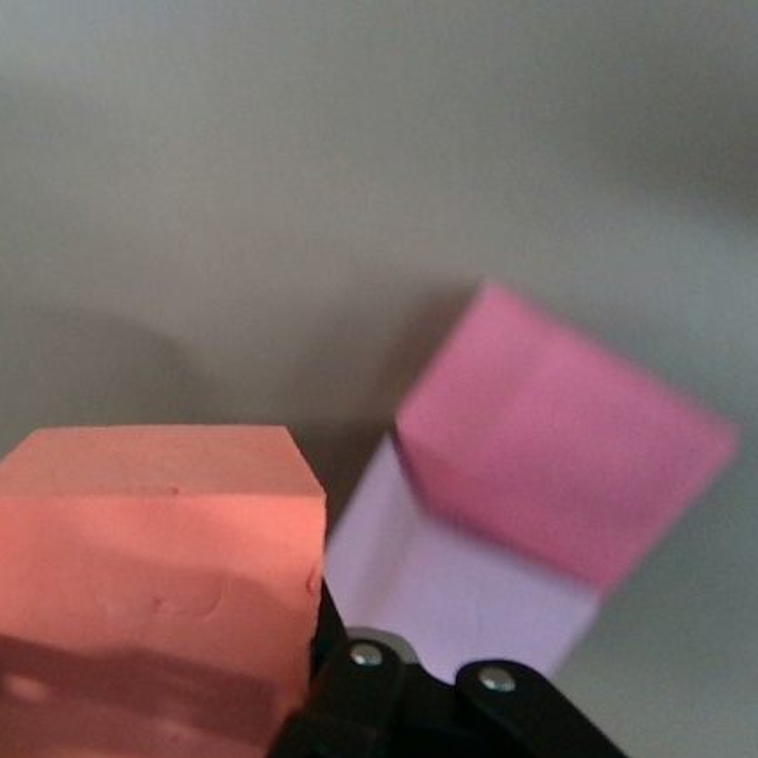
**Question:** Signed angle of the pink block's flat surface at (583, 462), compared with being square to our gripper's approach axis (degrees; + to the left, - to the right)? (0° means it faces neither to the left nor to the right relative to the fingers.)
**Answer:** 5

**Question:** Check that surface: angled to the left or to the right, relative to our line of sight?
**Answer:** right

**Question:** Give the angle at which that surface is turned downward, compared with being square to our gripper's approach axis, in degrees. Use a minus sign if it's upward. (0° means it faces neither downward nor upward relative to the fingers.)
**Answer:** 13

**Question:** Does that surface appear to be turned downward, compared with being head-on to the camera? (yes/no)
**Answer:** yes

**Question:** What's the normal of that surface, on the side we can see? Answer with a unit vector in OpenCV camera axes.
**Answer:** (0.16, 0.34, -0.93)

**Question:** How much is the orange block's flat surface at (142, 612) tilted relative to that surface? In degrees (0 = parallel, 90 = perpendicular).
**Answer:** 11°

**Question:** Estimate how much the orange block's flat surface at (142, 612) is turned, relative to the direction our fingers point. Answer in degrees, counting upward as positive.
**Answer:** -2

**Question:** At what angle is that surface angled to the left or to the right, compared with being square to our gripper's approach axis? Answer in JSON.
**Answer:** {"direction": "none", "degrees": 0}

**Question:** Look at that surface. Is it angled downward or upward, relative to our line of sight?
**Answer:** down

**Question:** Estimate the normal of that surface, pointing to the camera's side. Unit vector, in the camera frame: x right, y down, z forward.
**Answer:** (0.24, 0.17, -0.95)

